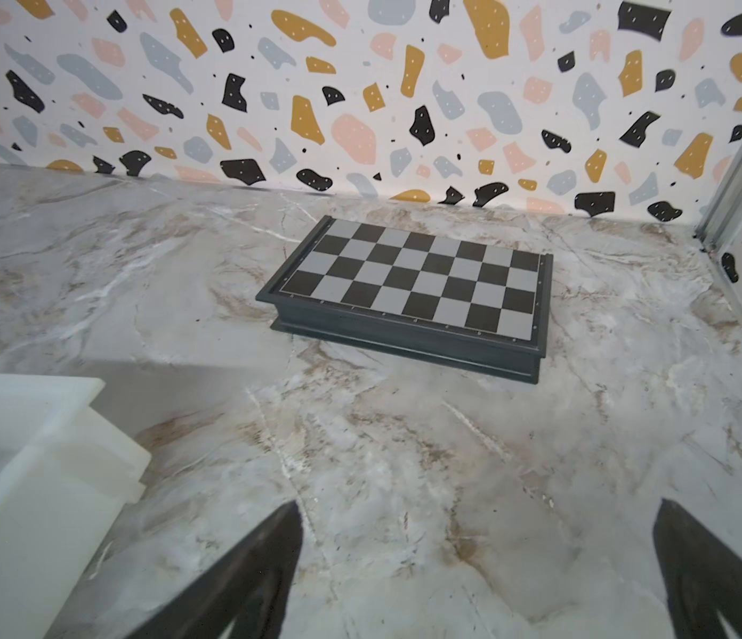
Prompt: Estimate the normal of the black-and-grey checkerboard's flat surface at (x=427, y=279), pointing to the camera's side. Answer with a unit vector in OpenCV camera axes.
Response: [-0.17, -0.67, -0.72]

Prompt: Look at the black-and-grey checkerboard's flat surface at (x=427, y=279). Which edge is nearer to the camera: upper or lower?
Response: The lower edge

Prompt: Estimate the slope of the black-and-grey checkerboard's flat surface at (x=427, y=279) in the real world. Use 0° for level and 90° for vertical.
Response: 0°

